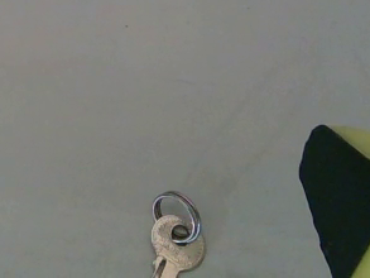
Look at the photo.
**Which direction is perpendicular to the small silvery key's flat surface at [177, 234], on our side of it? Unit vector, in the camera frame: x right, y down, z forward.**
x=0.06, y=-0.38, z=-0.92

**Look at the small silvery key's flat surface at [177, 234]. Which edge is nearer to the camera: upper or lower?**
lower

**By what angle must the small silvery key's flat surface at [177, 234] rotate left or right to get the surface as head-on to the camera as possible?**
turn it left by 3°

